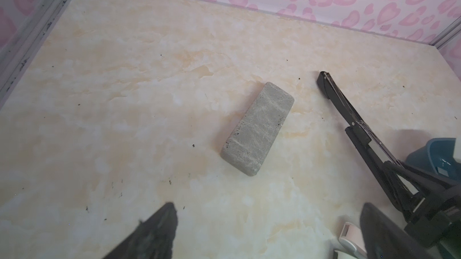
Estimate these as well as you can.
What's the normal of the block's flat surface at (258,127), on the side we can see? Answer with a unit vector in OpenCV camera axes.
x=0.12, y=-0.40, z=-0.91

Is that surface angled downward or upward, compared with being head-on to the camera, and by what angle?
Up by 25 degrees.

